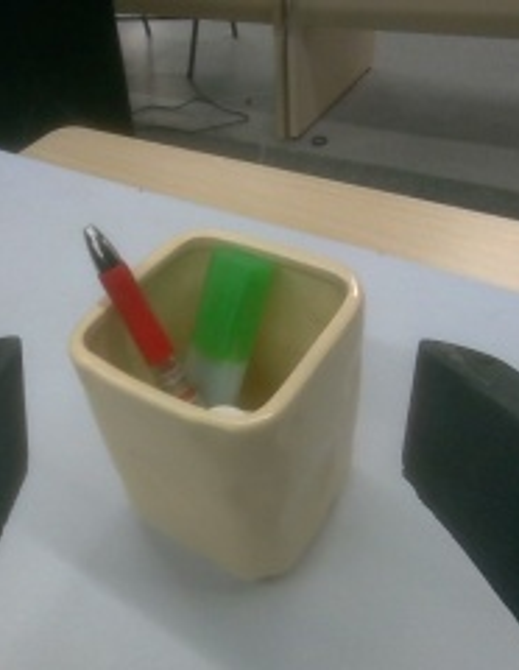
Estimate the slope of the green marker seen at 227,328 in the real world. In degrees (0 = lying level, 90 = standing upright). 55 deg
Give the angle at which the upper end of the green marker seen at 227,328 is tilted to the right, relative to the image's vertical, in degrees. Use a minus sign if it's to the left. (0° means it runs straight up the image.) 12
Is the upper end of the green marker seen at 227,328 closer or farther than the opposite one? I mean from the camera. closer
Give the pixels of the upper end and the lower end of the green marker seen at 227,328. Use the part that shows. 244,250 and 210,406
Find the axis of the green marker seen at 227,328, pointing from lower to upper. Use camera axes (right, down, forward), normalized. [0.22, -0.95, -0.24]
